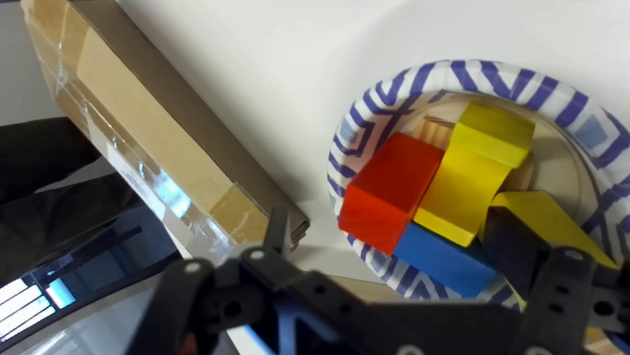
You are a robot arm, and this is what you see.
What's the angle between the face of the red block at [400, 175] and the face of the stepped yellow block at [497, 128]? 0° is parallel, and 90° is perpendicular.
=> 1 degree.
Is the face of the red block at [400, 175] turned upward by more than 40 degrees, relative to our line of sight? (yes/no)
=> Yes.
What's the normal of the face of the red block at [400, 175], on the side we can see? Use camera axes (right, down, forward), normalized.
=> x=0.16, y=-0.75, z=-0.64
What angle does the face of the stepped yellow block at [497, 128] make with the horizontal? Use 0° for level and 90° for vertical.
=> 88 degrees.
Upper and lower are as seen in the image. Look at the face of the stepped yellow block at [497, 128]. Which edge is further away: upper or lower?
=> The upper edge.
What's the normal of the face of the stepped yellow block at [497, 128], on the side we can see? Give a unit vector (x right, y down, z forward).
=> x=0.14, y=-0.75, z=-0.65
